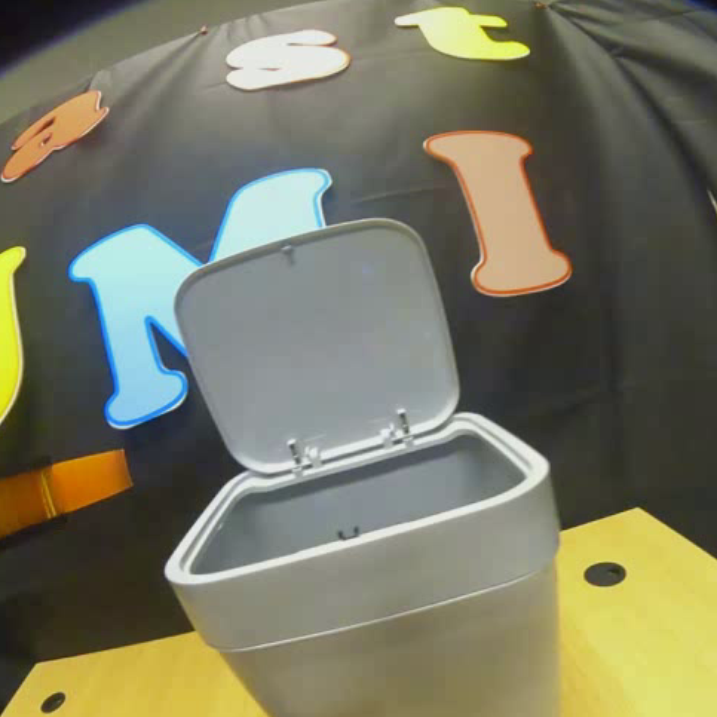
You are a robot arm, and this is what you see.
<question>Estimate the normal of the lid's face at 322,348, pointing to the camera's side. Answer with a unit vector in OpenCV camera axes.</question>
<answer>x=0.02, y=0.11, z=-0.99</answer>
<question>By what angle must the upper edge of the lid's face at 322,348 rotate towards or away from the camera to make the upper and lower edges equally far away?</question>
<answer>turn it away from the camera by 5 degrees</answer>
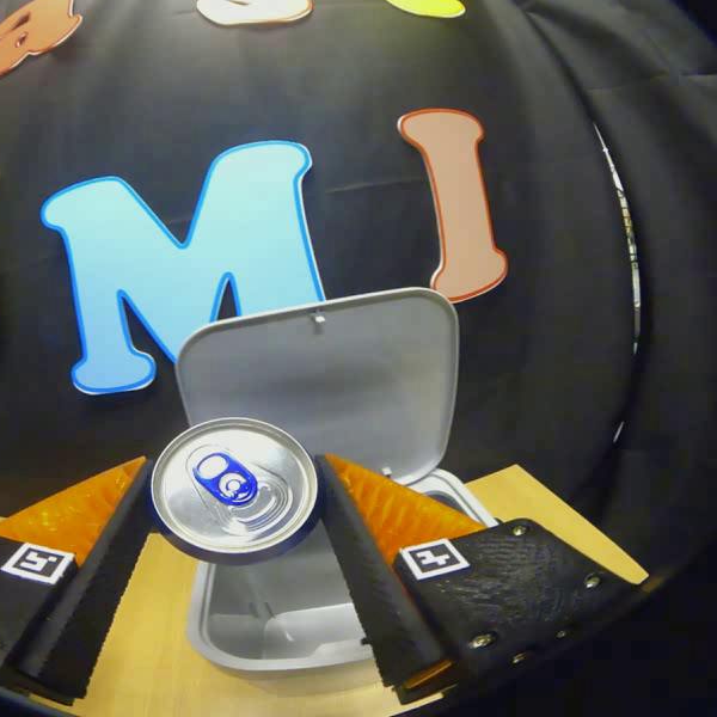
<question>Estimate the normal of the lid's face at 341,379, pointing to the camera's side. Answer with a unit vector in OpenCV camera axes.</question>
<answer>x=0.24, y=0.39, z=-0.89</answer>
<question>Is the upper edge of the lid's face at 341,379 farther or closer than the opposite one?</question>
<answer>closer</answer>
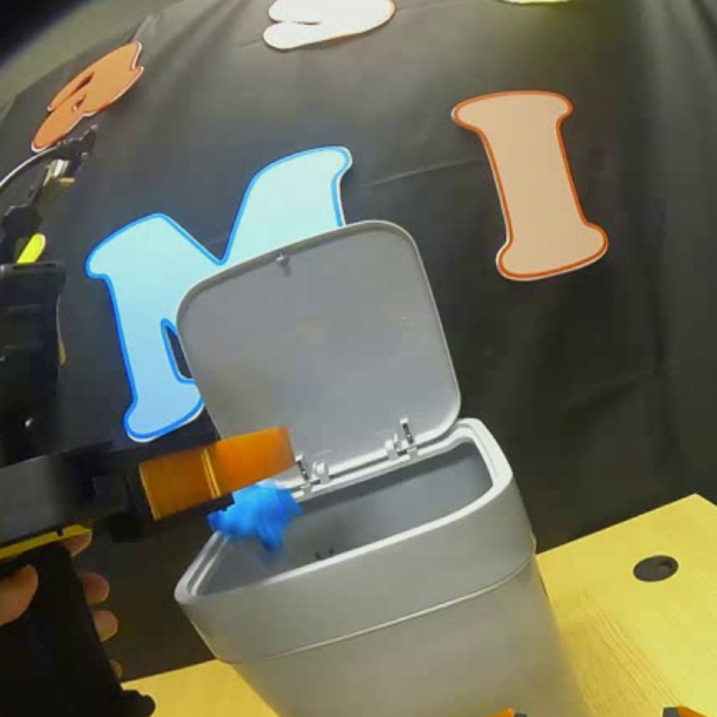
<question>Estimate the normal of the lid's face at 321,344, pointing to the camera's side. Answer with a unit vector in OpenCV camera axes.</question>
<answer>x=-0.08, y=0.15, z=-0.98</answer>
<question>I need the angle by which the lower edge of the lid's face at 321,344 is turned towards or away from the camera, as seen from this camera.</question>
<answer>away from the camera by 7 degrees</answer>
